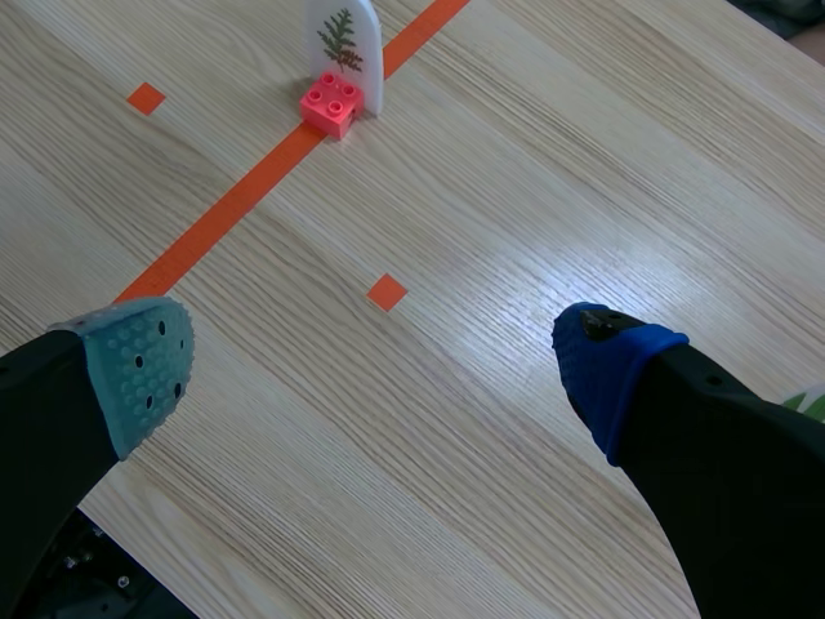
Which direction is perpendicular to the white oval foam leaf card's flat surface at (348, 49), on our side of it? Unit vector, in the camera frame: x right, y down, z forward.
(-0.43, 0.87, -0.25)
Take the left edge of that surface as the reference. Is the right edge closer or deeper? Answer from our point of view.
closer
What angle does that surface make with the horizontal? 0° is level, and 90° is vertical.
88 degrees
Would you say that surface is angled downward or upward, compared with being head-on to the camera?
downward
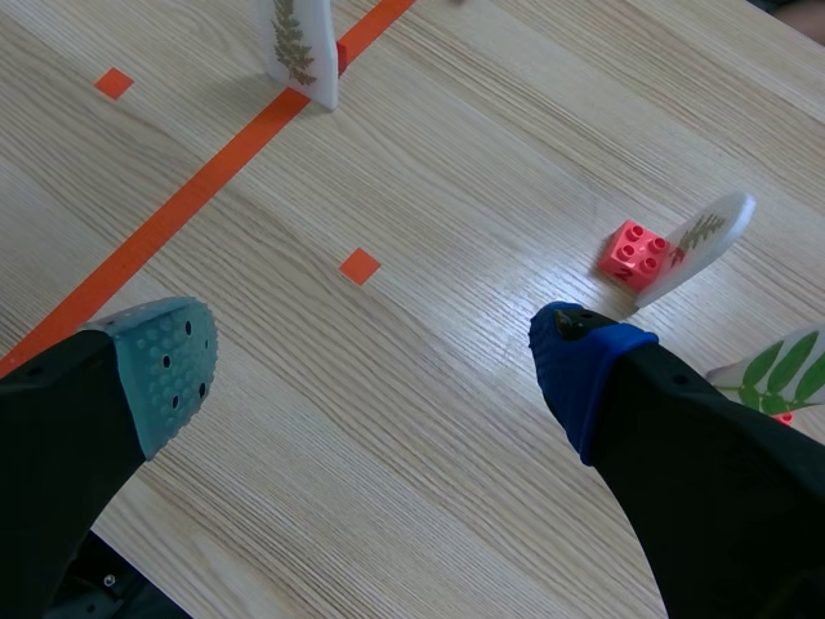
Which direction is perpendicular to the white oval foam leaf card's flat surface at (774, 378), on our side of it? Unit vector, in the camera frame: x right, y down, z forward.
(-0.88, -0.48, 0.00)
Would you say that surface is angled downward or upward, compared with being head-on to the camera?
upward
